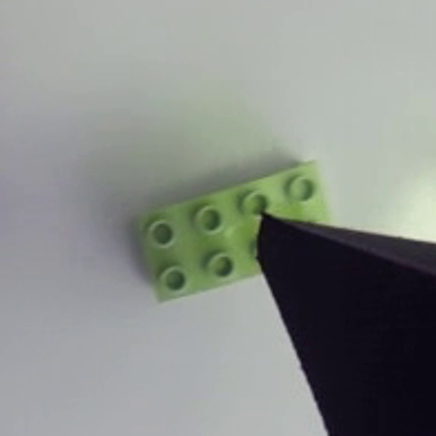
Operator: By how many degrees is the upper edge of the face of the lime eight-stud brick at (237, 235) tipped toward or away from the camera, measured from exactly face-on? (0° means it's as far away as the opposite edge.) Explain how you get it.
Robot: Normal (right, down, forward): (0.07, 0.03, -1.00)
Result: toward by 4 degrees
